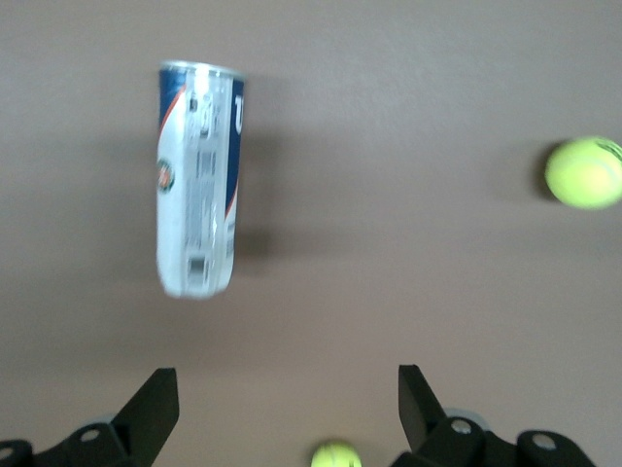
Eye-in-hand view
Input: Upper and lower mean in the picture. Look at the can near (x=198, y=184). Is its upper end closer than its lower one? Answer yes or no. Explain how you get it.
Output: Ends: upper (x=206, y=63); lower (x=192, y=298)
Axis, lower to upper (right, down, forward): (0.14, -0.95, -0.29)
Result: yes
